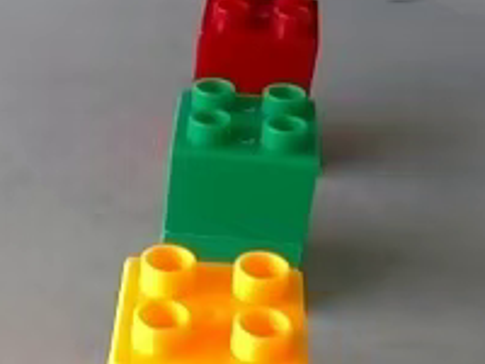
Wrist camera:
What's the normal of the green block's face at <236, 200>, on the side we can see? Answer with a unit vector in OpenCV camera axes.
(0.03, 0.42, -0.91)
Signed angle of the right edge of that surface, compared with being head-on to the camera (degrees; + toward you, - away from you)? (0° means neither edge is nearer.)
-1
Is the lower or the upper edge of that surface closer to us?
Upper
